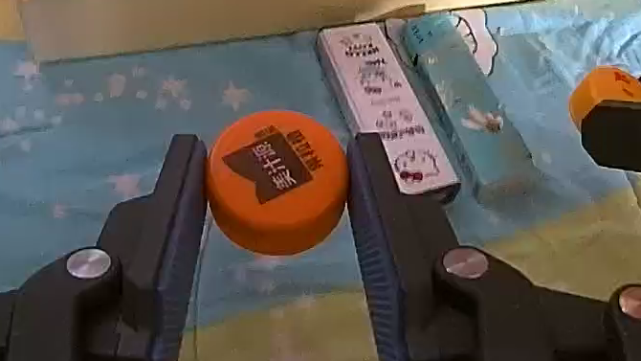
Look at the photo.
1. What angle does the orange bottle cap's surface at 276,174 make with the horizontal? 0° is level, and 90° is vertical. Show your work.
Normal (right, down, forward): [0.06, -0.49, -0.87]
Up: [0.15, -0.52, -0.84]
Result: 5 degrees.
